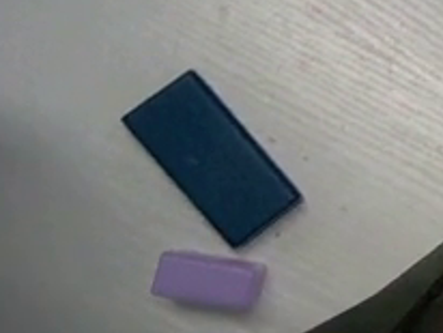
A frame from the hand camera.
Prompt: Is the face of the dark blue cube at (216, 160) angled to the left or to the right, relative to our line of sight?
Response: To the left

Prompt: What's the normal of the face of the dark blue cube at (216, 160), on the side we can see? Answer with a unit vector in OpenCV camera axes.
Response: (-0.19, -0.10, -0.98)

